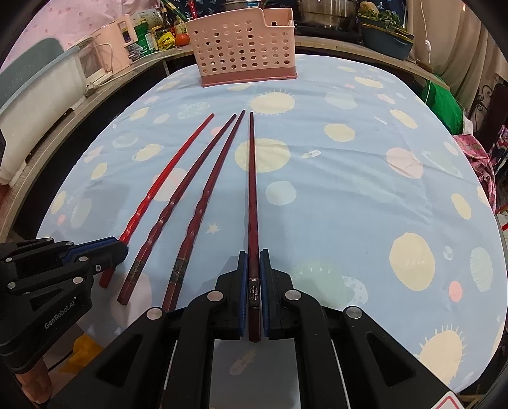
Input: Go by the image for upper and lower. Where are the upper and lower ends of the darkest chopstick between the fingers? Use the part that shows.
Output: (x=251, y=112) and (x=255, y=342)
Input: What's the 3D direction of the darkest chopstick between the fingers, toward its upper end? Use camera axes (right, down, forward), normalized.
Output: x=-0.01, y=-0.79, z=0.61
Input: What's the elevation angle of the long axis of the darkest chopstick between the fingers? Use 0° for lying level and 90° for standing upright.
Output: 3°
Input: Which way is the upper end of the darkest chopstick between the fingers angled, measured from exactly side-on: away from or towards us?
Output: away
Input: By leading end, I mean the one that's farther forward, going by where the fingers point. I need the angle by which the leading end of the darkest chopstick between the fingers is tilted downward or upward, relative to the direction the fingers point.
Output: up by 39°
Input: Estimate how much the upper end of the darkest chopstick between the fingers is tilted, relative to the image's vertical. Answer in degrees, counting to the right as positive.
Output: -1
